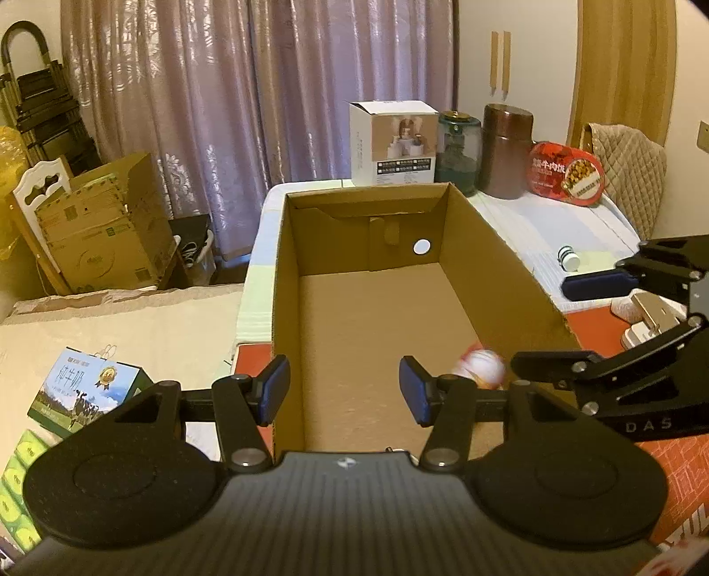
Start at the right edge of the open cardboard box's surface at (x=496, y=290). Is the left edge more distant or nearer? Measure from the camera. more distant
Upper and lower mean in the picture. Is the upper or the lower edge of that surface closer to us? the upper edge
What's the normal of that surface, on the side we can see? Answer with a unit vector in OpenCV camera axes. [-0.99, 0.11, -0.10]
